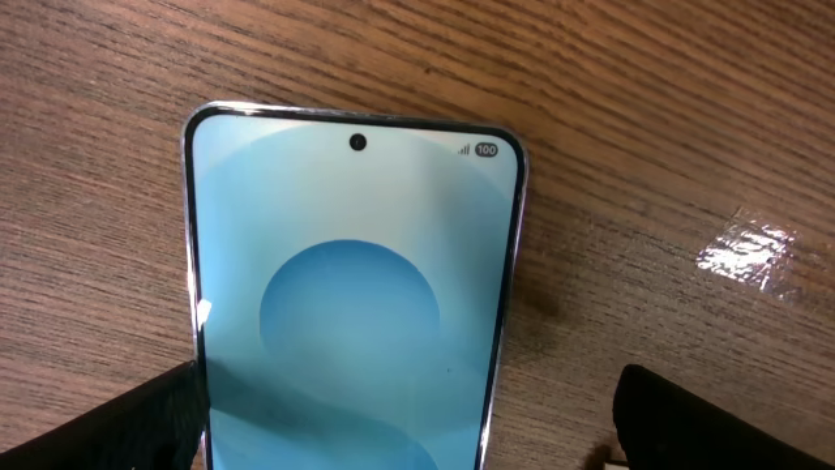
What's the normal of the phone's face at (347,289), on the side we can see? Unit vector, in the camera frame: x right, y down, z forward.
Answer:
(0.08, 0.25, -0.97)
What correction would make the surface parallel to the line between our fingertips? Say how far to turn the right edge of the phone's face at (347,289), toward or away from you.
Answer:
Turn it 5° toward me
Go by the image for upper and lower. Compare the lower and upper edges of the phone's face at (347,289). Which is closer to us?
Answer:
The upper edge
